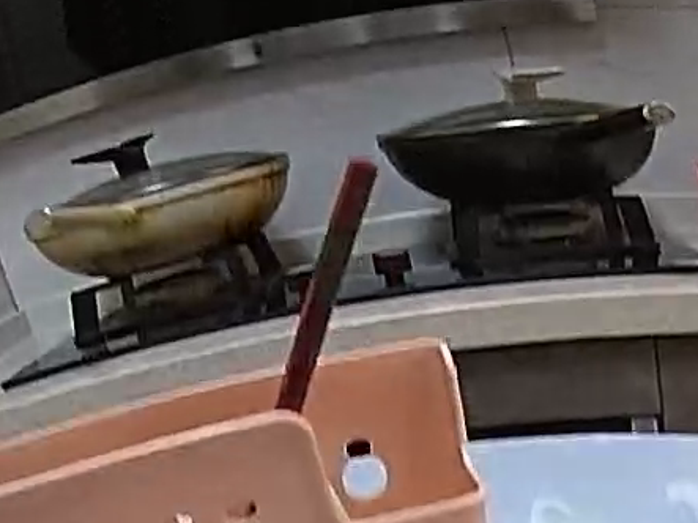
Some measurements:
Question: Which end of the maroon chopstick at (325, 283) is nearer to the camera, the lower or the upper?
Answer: upper

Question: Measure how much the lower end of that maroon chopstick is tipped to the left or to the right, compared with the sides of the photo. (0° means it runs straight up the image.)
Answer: 17 degrees left

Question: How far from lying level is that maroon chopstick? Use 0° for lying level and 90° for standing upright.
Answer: 62 degrees

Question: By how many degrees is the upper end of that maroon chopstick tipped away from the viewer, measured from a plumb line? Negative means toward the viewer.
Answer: -5

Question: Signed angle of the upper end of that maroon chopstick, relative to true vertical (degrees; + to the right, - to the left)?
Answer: 28

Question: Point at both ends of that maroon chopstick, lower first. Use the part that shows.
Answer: (286, 410) and (365, 158)

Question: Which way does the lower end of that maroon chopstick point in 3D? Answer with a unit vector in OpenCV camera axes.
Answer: (-0.28, 0.95, 0.16)

